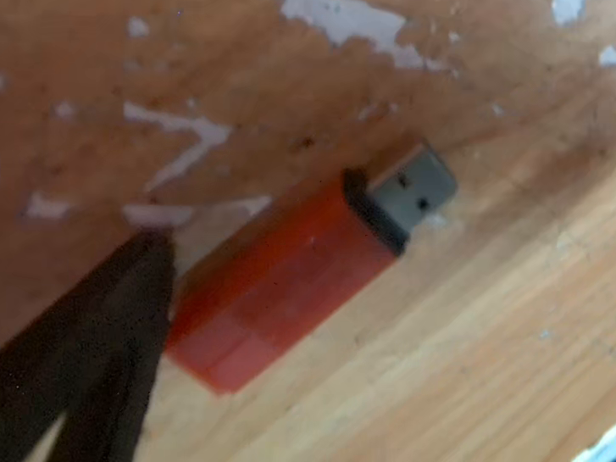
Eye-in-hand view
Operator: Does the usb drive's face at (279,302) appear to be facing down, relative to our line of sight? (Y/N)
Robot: Y
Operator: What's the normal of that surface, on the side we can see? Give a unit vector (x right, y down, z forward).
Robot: x=0.05, y=0.65, z=-0.76
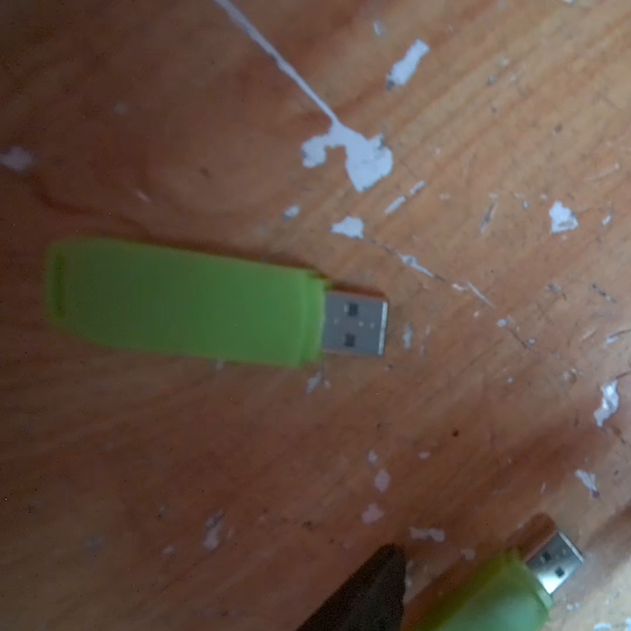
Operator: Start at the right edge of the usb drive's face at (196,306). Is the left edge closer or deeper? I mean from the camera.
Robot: deeper
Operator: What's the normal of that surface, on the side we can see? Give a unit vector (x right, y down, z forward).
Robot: x=-0.36, y=0.14, z=-0.92
